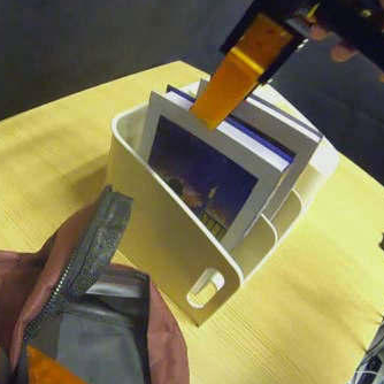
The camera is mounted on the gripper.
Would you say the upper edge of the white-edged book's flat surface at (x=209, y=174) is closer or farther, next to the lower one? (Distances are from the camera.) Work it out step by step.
Normal (right, down, forward): x=-0.61, y=0.39, z=-0.69
Result: Closer
